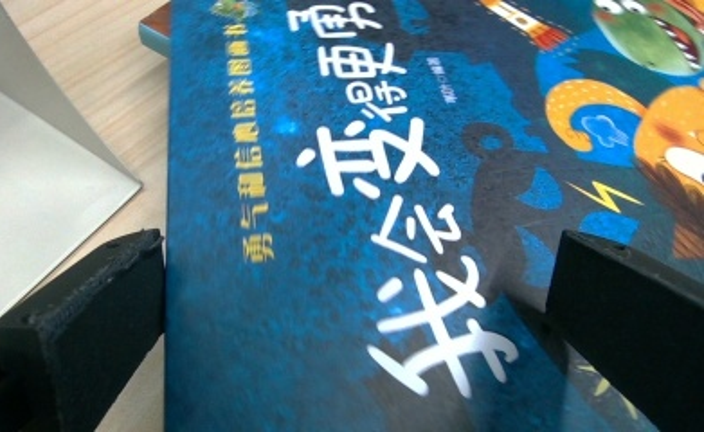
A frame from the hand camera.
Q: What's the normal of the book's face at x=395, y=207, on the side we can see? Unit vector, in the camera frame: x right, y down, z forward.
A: [0.16, -0.48, -0.86]
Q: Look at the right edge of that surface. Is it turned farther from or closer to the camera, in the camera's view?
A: farther
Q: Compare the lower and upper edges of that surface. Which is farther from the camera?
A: upper
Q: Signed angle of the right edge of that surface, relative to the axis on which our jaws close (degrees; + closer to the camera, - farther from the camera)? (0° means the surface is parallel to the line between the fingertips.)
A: -6
